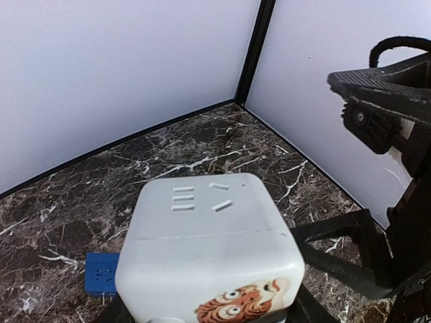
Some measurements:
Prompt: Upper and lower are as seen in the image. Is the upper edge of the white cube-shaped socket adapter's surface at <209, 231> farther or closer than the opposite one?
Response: farther

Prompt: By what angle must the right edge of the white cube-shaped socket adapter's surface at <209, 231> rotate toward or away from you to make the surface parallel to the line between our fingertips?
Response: turn it 1 degree away from me

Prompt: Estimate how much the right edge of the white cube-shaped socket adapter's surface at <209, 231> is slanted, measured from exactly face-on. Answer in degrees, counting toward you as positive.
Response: 3

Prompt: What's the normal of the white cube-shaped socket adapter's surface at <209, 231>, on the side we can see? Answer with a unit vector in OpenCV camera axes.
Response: x=-0.03, y=-0.90, z=-0.44

